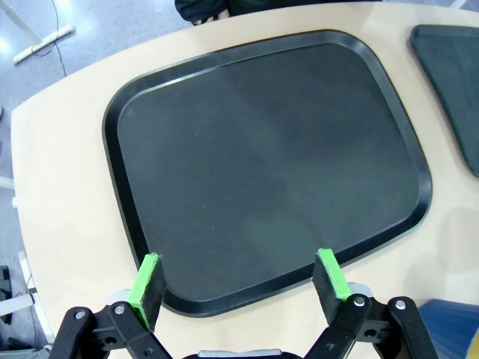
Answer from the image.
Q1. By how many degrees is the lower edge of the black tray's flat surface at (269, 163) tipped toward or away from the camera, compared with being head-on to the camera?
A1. 13° toward

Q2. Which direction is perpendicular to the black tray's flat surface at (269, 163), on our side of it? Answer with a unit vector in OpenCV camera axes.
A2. (0.04, -0.17, -0.99)

